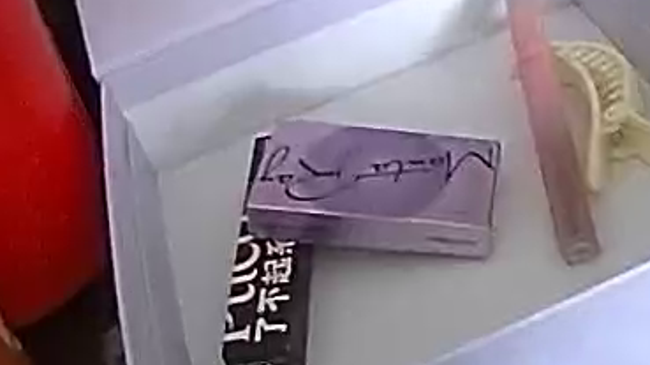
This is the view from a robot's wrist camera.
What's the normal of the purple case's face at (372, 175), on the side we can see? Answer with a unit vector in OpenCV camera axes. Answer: (-0.07, -0.73, -0.68)
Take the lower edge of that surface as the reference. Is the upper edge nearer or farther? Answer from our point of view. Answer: farther
